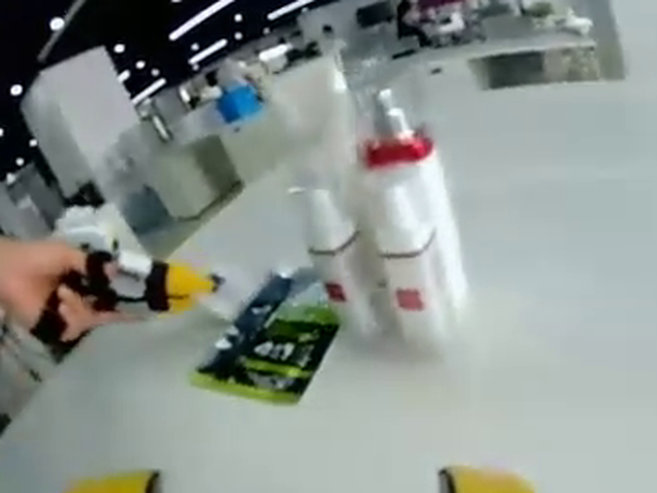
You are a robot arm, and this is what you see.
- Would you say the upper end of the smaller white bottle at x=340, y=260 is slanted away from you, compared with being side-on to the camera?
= No.
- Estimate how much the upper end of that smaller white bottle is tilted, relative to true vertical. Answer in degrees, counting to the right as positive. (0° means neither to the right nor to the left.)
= 1
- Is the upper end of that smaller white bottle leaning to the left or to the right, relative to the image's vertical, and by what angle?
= To the left by 20 degrees.
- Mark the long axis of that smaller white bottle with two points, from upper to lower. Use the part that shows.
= x=312, y=185 and x=367, y=336
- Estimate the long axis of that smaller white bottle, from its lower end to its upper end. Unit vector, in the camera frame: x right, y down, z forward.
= x=-0.33, y=-0.87, z=-0.37
